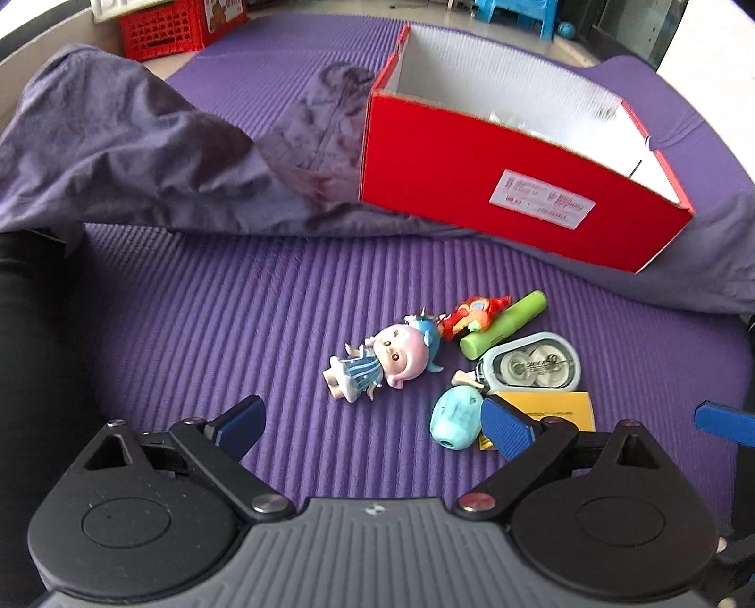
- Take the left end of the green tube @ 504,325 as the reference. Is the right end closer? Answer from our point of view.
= No
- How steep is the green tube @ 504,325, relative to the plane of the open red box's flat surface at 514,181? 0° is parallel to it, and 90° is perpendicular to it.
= 44°
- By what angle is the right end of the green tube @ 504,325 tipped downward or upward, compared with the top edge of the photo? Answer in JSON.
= {"direction": "up", "degrees": 37}
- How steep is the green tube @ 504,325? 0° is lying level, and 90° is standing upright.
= 1°
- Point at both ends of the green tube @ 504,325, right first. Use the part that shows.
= 545,294 and 463,355
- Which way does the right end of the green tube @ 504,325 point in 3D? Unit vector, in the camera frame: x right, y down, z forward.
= x=0.82, y=-0.43, z=0.39
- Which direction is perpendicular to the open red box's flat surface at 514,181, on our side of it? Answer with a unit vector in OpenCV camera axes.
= x=-0.18, y=0.87, z=-0.46
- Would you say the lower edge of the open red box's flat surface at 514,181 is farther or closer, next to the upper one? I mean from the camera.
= Farther
